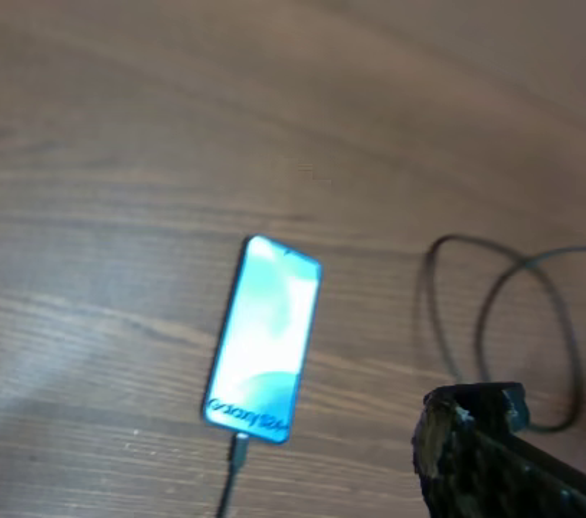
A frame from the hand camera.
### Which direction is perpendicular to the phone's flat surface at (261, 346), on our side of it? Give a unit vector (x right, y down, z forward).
[0.56, -0.21, -0.80]

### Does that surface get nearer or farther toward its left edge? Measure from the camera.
Nearer

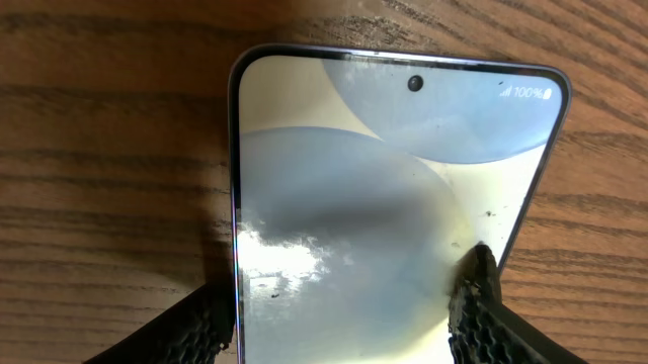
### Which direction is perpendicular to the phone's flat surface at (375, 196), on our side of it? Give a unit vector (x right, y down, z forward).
[0.13, 0.41, -0.90]

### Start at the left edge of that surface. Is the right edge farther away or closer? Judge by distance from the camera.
Farther away

